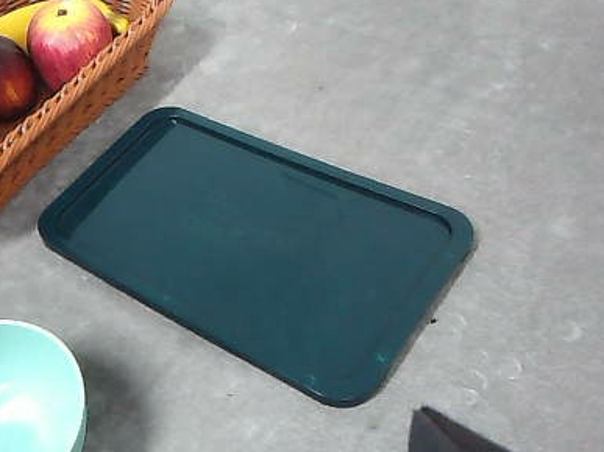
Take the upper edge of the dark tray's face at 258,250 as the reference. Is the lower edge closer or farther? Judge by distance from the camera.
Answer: closer
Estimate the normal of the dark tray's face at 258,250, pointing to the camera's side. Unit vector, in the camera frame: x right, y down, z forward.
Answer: [-0.01, -0.66, -0.75]
